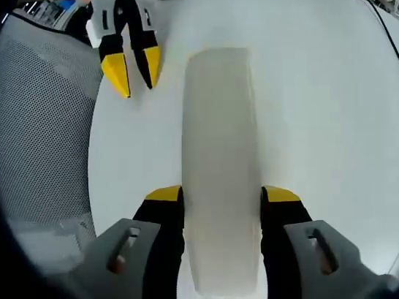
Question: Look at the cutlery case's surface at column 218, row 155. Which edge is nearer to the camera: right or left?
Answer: right

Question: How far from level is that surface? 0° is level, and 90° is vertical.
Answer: 1°

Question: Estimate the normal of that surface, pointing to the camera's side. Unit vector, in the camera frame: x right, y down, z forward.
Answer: (-0.29, -0.10, -0.95)

